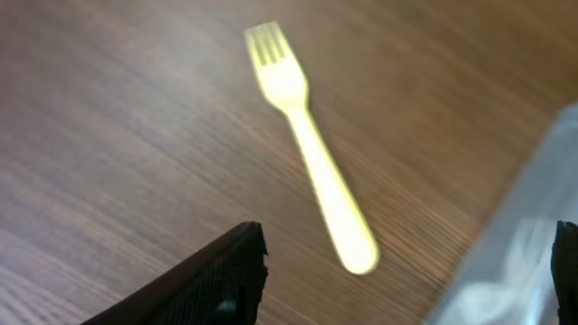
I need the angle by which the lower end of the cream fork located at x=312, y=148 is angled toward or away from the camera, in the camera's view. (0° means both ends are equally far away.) 7° toward
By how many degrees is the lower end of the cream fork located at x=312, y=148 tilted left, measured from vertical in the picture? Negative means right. -24
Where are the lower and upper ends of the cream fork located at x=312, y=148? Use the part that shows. x=367, y=272 and x=258, y=25
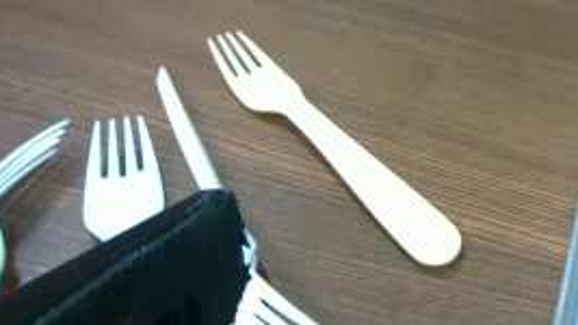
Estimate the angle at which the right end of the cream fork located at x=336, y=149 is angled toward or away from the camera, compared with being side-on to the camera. 34° toward
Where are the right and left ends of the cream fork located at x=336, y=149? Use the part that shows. x=456, y=259 and x=213, y=34
